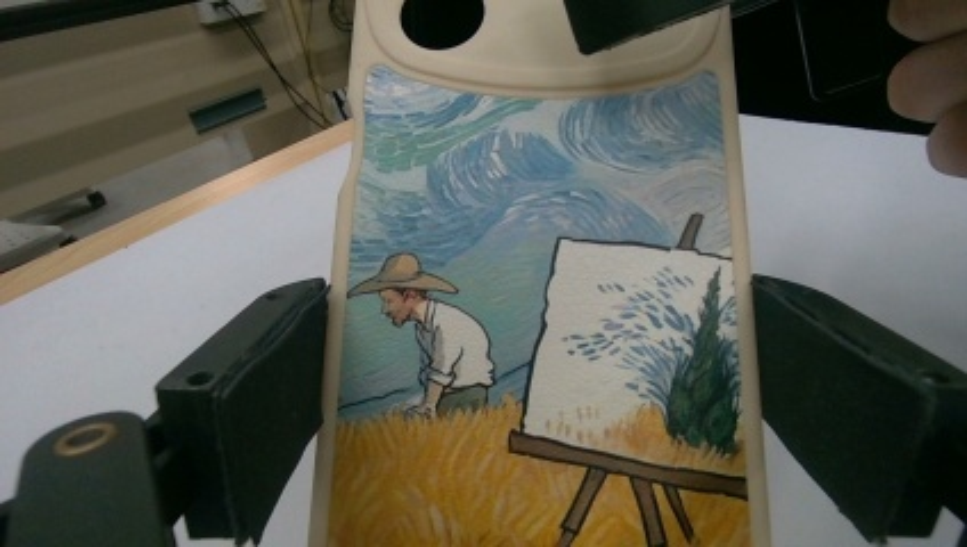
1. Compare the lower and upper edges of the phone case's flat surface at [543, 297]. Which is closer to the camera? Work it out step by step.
Normal (right, down, forward): [-0.03, -0.19, -0.98]
Result: The lower edge.
